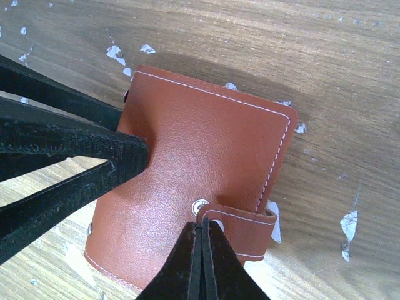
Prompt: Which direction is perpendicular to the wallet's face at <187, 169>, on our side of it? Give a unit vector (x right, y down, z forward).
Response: [-0.21, 0.00, -0.98]

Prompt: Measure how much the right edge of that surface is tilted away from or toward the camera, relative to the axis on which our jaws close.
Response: Toward by 12 degrees.

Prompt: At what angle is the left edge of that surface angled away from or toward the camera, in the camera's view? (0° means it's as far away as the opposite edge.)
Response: Away by 15 degrees.

